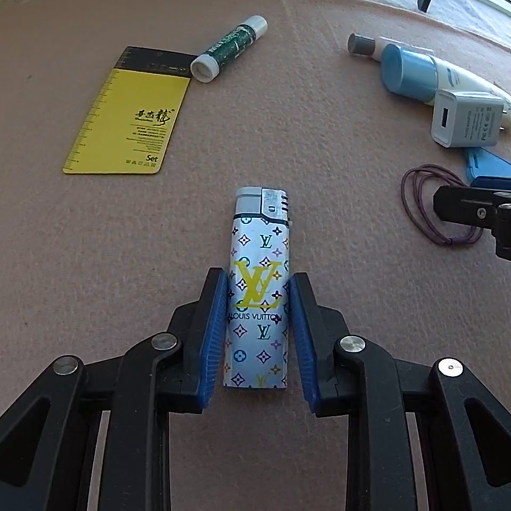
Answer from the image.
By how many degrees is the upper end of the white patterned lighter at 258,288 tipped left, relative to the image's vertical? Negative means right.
-2
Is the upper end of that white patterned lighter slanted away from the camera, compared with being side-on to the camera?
yes
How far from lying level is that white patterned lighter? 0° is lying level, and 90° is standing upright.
1 deg
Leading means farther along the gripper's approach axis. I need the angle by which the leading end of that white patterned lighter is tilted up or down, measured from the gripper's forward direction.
up by 45 deg
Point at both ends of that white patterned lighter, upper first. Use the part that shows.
261,187 and 255,388
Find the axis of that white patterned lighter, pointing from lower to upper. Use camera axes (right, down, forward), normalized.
x=0.03, y=-0.95, z=0.32
